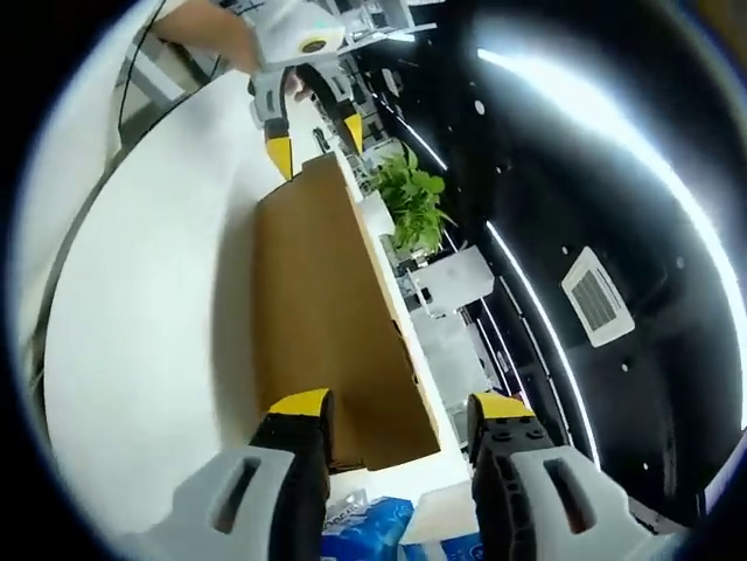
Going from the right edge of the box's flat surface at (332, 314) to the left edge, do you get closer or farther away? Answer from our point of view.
farther away

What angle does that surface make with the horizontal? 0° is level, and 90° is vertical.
88 degrees

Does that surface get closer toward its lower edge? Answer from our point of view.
yes

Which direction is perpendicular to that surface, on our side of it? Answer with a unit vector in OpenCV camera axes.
(-0.41, -0.40, -0.82)

